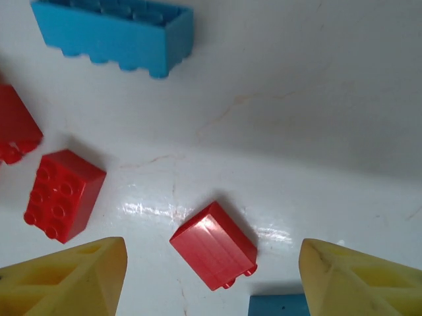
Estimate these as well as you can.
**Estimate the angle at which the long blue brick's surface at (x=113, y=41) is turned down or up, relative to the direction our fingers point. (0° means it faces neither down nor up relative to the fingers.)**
Down by 15°

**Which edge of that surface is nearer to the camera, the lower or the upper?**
Upper

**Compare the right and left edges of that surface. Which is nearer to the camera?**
Right

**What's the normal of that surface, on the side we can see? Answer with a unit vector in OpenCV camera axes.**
x=-0.31, y=0.63, z=-0.72

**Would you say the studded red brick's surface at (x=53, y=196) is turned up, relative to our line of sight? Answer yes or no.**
No

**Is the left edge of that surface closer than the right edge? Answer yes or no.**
No

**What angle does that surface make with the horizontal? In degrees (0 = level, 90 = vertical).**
1°

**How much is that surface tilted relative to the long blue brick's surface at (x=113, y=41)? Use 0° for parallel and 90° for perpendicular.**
28°

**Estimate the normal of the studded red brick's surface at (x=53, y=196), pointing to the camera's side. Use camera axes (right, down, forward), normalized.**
x=-0.23, y=0.21, z=-0.95

